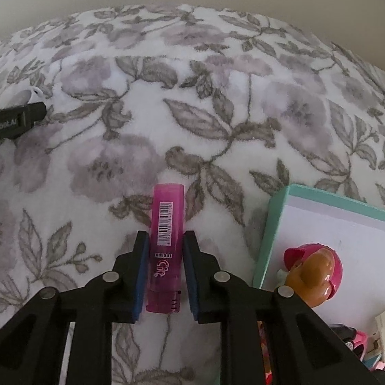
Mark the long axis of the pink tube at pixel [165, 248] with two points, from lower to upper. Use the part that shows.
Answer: [164, 313] and [166, 183]
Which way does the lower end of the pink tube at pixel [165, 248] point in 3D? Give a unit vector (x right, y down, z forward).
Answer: (0.03, 0.96, -0.28)
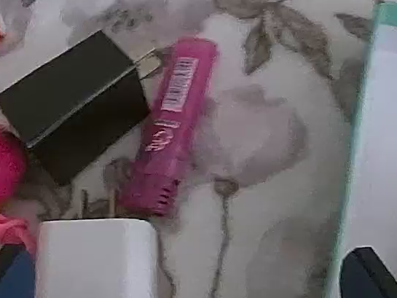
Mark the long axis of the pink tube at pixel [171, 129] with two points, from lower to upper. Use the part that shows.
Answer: [143, 220] and [200, 37]
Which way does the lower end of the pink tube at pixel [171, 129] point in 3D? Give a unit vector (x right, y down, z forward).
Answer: (-0.25, 0.90, -0.35)
